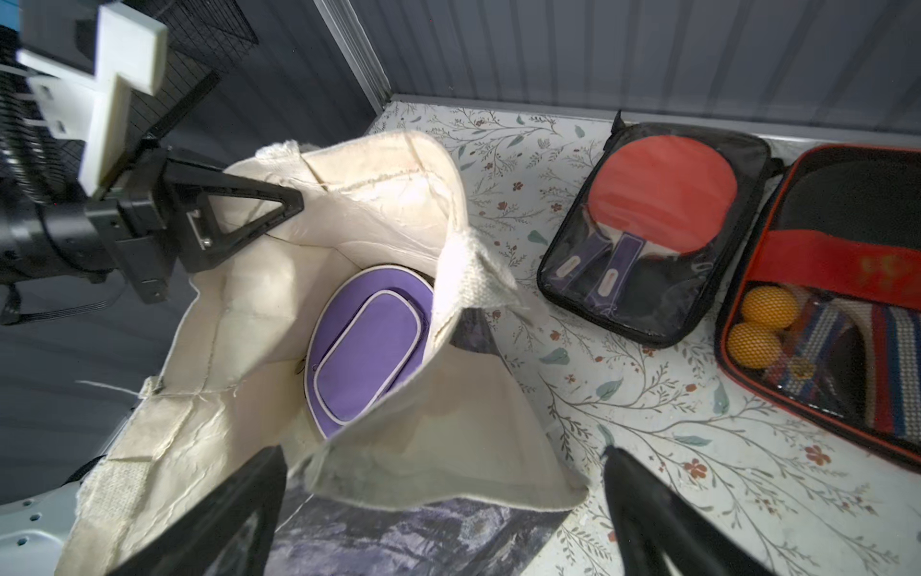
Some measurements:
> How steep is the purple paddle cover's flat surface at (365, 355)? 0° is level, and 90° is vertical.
11°
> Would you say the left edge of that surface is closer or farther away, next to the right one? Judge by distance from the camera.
Farther away
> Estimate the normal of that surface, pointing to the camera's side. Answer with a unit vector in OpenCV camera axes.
(-0.34, -0.28, -0.90)
